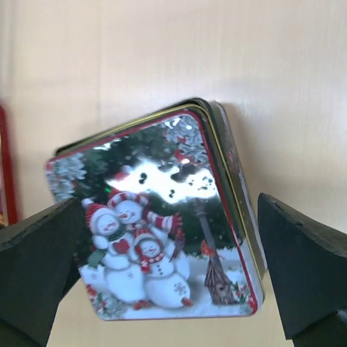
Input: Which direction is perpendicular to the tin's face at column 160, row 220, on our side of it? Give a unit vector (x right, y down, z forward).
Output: [-0.41, 0.22, -0.89]
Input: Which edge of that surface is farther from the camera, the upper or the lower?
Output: lower
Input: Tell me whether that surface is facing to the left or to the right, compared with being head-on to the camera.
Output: left
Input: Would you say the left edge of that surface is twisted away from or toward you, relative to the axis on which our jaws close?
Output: away
